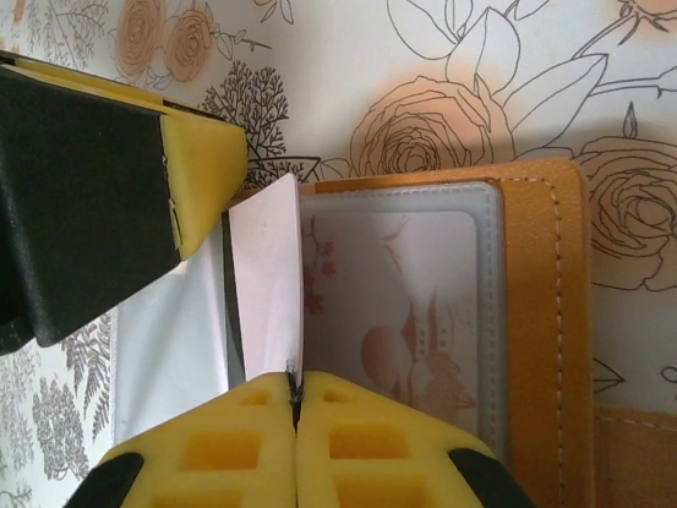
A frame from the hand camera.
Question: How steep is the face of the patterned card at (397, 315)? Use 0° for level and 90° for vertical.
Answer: 1 deg.

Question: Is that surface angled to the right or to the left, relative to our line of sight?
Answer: Left.

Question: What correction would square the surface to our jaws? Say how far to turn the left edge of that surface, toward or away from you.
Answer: Turn it 44 deg toward me.

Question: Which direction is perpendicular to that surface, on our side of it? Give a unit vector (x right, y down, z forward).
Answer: (-0.61, 0.05, -0.79)

